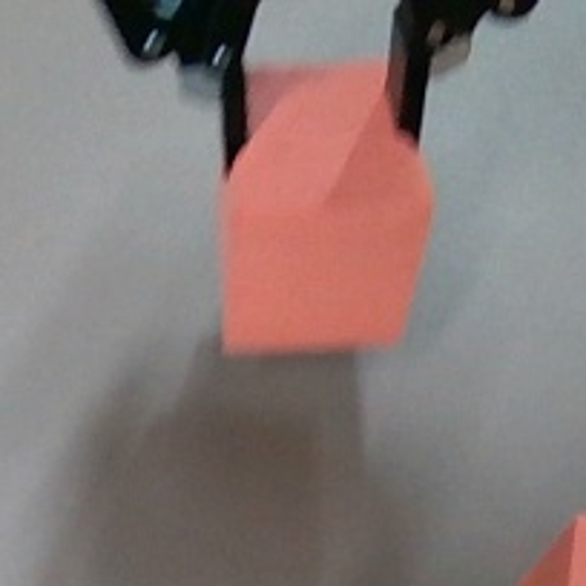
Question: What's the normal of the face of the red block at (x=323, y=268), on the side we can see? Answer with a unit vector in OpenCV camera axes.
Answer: (0.10, 0.75, -0.65)

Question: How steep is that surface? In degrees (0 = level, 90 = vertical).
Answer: 87 degrees.

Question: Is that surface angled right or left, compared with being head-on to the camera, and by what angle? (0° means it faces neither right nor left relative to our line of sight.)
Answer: Right by 10 degrees.

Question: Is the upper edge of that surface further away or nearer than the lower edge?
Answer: Nearer.

